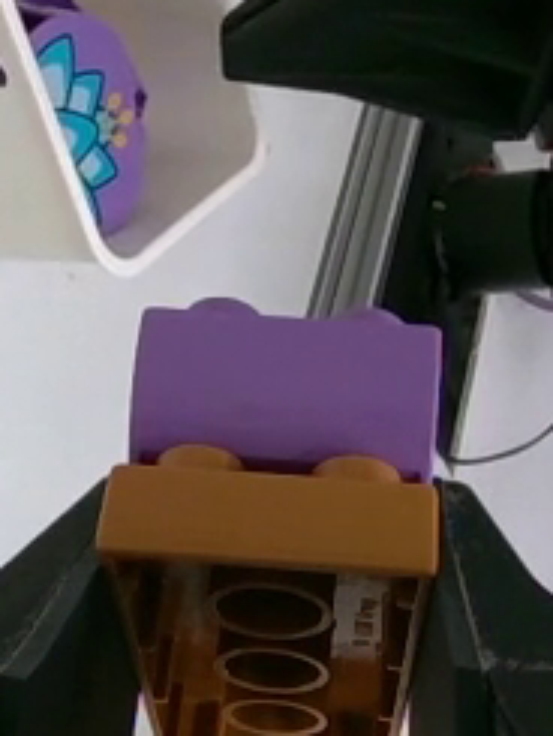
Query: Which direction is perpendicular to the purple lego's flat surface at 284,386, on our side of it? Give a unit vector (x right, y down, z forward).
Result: (-0.03, -0.22, -0.98)
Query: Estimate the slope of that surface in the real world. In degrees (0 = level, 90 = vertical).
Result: 61 degrees
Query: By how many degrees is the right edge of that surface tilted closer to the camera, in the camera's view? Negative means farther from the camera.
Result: 2
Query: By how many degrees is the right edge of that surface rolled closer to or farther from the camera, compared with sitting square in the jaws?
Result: 0 degrees
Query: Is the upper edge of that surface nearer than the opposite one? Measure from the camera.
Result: No
